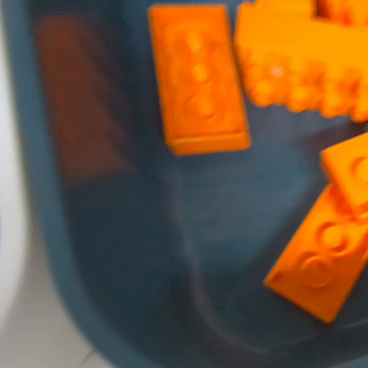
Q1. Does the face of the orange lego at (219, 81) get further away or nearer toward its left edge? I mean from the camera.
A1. further away

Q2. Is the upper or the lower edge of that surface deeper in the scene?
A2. the upper edge

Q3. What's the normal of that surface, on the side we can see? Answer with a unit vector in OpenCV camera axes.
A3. (-0.26, -0.42, -0.87)

